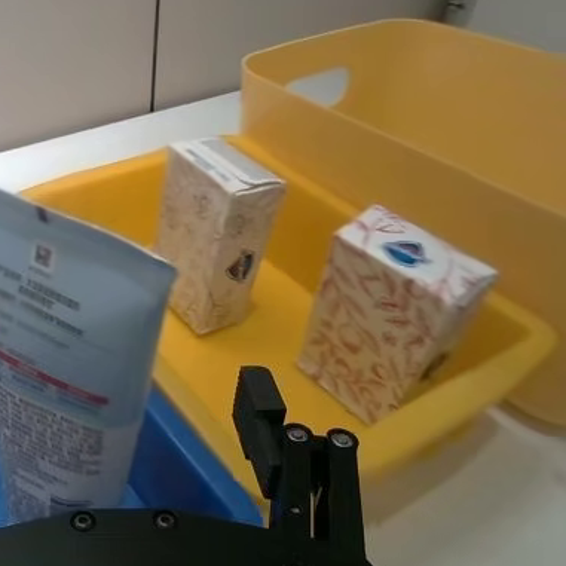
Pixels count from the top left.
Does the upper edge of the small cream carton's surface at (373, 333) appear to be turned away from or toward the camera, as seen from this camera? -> toward
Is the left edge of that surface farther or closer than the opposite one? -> farther
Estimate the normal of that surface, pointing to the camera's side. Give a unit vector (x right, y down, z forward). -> [-0.68, 0.41, -0.61]
